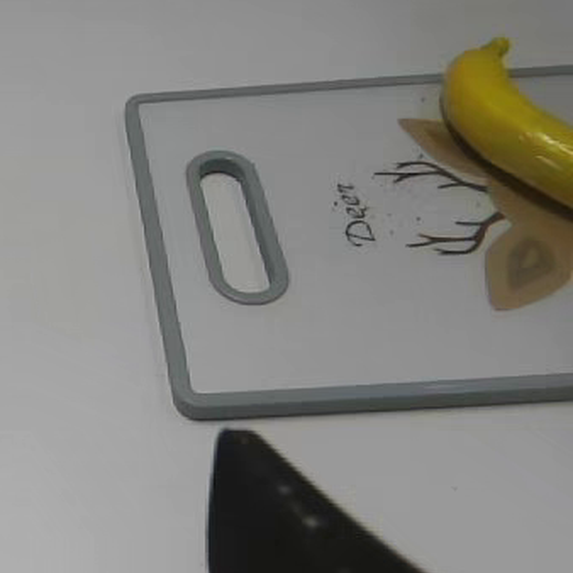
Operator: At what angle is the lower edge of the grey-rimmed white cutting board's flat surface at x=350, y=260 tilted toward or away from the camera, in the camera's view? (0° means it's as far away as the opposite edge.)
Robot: toward by 41 deg
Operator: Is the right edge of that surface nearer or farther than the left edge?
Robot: farther
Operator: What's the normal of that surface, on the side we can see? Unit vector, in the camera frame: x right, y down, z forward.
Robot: [0.17, -0.62, -0.76]
